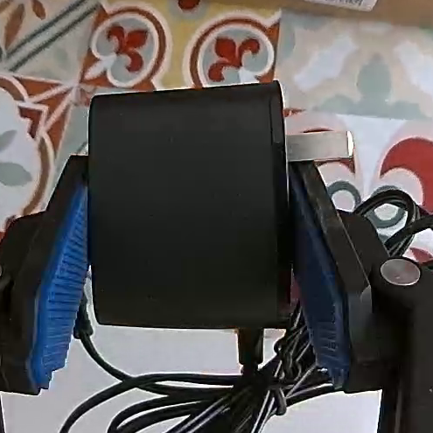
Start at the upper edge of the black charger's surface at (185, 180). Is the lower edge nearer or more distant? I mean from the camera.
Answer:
Nearer.
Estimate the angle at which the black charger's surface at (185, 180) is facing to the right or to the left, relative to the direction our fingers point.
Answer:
6° to the left.
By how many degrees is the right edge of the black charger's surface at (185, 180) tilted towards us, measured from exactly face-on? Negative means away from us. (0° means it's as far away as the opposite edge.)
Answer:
5
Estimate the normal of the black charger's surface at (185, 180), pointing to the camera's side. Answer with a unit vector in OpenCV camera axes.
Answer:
(-0.03, -0.13, -0.99)
